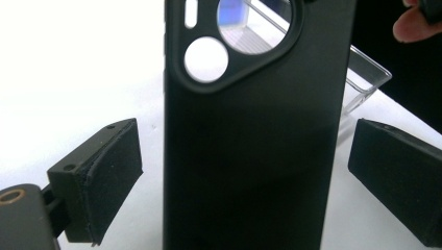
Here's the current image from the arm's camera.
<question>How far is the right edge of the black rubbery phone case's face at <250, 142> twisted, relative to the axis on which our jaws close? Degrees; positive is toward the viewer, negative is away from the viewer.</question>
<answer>-1</answer>
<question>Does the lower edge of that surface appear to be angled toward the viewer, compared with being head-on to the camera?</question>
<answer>No</answer>
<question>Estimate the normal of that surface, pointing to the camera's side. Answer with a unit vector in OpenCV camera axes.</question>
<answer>(0.02, 0.20, -0.98)</answer>
